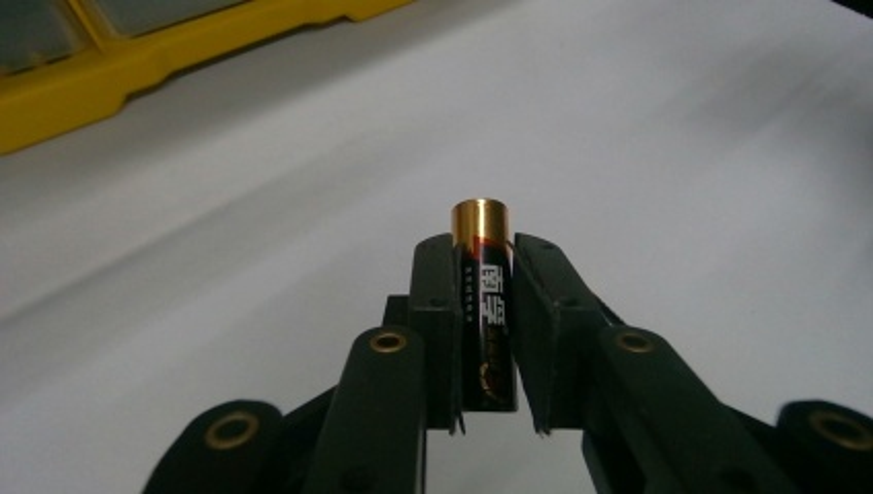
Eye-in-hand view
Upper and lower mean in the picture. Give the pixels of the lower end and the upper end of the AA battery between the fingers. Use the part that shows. column 490, row 410 and column 480, row 200
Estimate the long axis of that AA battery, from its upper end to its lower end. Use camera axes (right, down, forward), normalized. x=0.01, y=0.95, z=-0.33
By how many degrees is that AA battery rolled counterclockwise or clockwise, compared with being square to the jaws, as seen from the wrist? Counterclockwise by 1 degree
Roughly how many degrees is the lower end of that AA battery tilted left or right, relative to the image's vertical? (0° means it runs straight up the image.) Right by 3 degrees
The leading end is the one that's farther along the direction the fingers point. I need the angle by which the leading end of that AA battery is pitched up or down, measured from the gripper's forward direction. Up by 54 degrees
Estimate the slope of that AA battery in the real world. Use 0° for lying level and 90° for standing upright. 12 degrees
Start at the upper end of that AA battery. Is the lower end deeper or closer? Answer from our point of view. Closer
